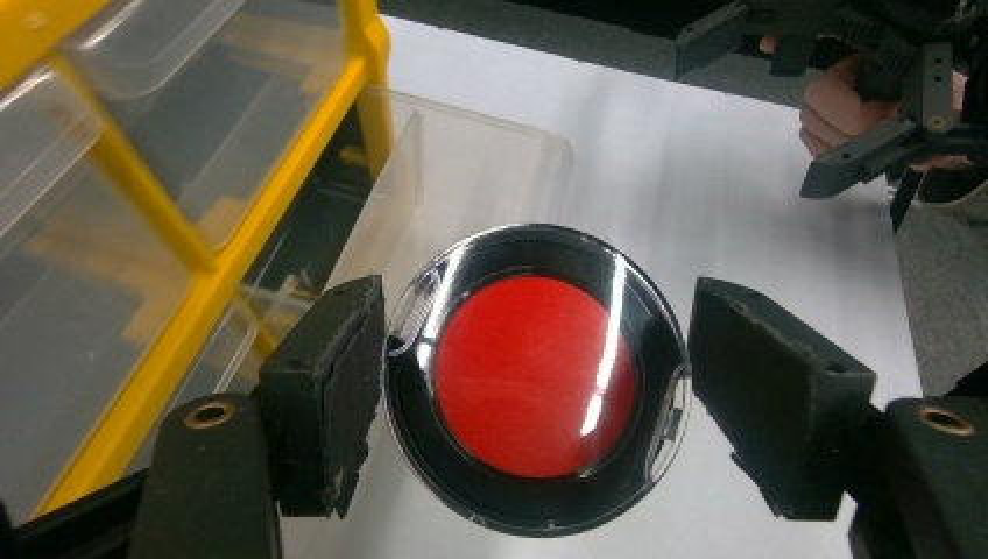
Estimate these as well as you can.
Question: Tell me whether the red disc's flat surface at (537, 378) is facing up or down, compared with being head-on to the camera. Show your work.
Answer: Normal (right, down, forward): (0.07, -0.33, -0.94)
Result: up

